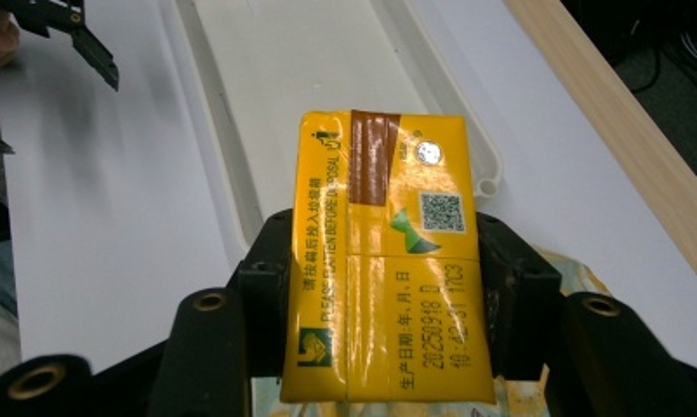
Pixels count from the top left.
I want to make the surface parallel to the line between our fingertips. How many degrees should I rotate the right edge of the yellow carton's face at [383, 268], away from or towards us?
Turn it 1° towards us
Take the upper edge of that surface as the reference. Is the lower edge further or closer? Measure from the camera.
Closer
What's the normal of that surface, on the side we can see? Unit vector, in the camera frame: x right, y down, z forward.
(0.04, -0.33, -0.94)
